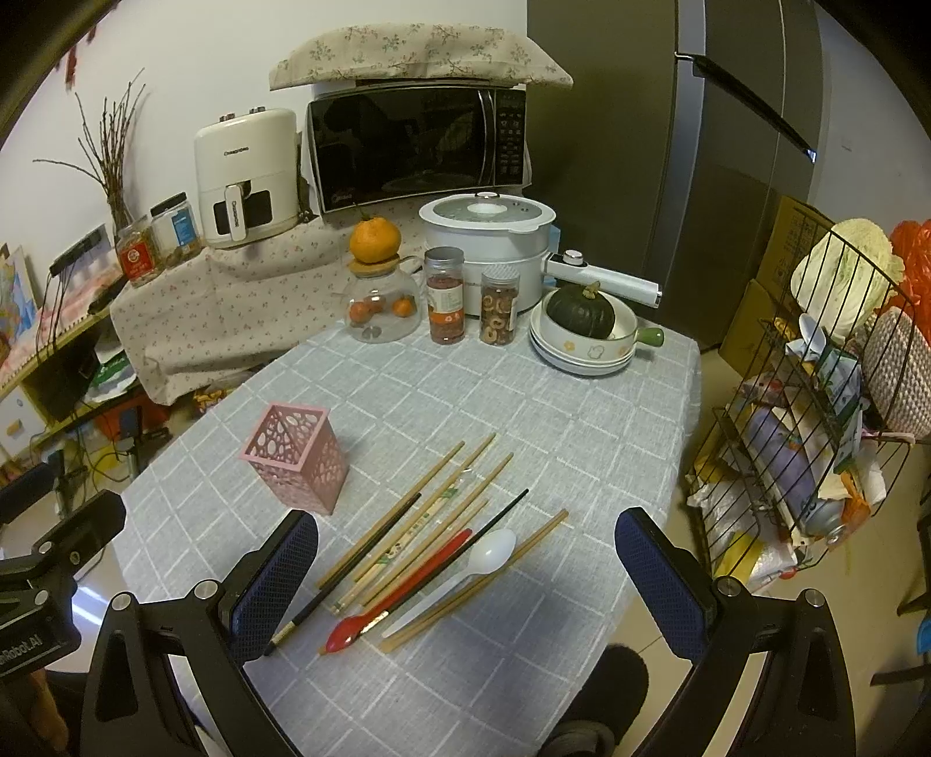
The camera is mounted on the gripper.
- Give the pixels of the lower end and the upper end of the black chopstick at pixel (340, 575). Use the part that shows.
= (263, 654) and (419, 492)
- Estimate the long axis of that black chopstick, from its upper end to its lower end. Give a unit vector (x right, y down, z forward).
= [-0.59, 0.54, -0.60]
